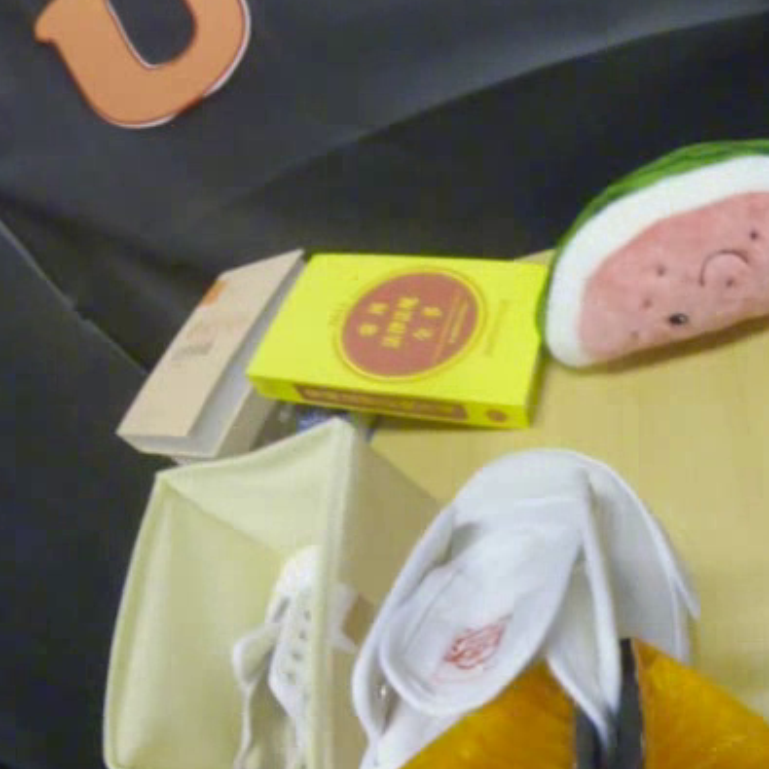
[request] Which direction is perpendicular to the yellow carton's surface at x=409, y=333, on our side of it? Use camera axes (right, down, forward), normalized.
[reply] x=-0.30, y=-0.57, z=-0.77
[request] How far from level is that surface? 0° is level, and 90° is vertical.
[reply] 19 degrees
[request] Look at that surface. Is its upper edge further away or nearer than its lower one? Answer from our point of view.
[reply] further away
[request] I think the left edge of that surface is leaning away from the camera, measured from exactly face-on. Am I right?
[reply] yep
